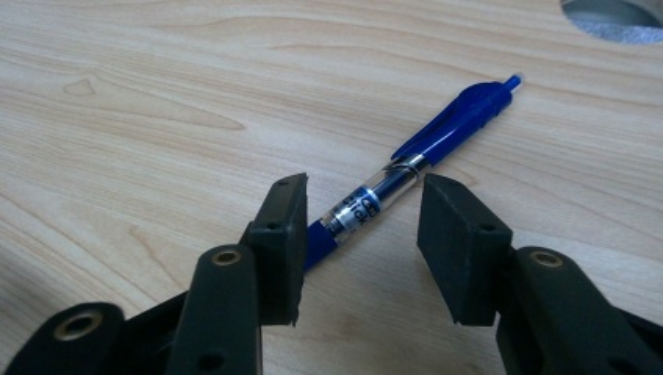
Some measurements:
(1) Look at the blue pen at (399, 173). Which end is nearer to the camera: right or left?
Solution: left
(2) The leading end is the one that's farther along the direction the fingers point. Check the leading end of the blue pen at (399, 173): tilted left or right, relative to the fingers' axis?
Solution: right
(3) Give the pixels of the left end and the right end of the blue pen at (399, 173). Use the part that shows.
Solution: (297, 259) and (515, 74)
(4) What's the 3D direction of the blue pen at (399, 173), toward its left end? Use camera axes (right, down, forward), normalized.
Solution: (-0.76, 0.62, -0.17)
